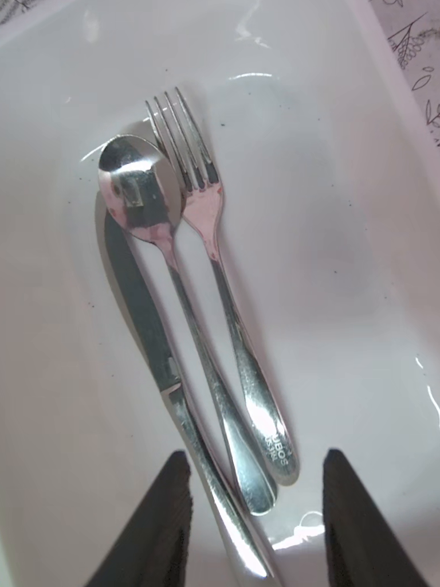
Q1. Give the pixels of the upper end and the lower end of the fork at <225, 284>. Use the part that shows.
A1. <169, 89> and <282, 487>

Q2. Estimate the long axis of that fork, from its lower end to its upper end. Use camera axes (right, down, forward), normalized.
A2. (-0.29, -0.96, 0.04)

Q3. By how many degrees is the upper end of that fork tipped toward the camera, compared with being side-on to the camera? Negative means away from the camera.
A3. -4

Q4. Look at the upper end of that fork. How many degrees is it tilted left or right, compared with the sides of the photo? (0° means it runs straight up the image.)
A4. left by 16 degrees

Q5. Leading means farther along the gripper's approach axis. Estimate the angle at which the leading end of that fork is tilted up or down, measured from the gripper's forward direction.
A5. up by 57 degrees

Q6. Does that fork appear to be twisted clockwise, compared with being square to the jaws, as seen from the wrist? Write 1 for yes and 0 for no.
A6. 0

